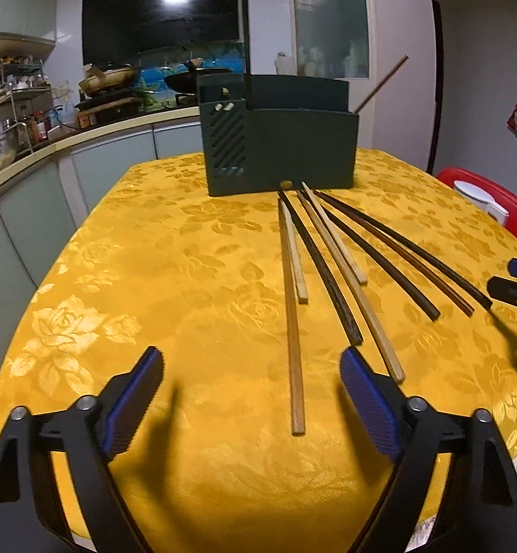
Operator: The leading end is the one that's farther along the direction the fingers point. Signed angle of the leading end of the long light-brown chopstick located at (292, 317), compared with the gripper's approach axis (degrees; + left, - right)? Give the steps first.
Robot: Ends: upper (280, 198); lower (298, 435)
Axis, lower to upper (right, down, forward): x=0.03, y=-0.63, z=0.77
Fingers: x=-0.04, y=-0.24, z=0.97
Result: -4
